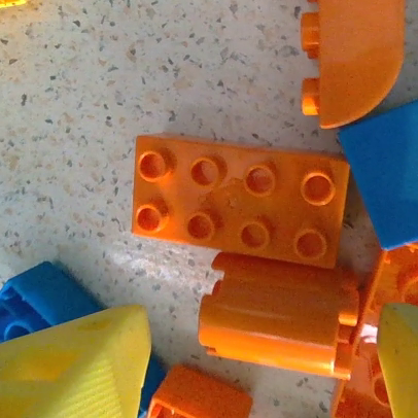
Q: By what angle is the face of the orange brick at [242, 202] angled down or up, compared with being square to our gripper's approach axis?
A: Up by 20°.
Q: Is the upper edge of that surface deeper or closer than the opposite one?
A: Closer.
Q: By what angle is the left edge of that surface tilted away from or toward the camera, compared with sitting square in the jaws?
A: Away from the camera by 12°.
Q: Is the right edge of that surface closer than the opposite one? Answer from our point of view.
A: Yes.
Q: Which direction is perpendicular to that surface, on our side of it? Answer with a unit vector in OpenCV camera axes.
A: (-0.33, 0.20, -0.92)
